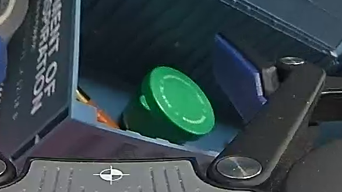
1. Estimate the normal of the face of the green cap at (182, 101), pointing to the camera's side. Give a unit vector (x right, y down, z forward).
x=0.60, y=-0.46, z=-0.65
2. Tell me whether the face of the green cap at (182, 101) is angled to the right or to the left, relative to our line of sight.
Right
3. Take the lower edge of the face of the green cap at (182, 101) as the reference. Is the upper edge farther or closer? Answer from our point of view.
Farther
